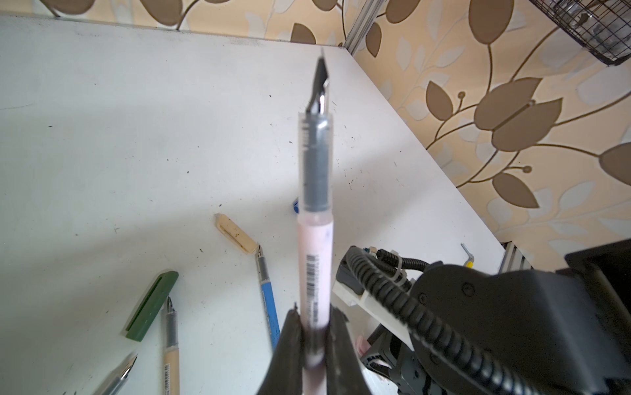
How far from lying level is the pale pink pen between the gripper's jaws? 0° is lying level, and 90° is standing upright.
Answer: 43 deg
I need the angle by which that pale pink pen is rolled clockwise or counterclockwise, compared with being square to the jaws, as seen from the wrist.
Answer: 0 deg
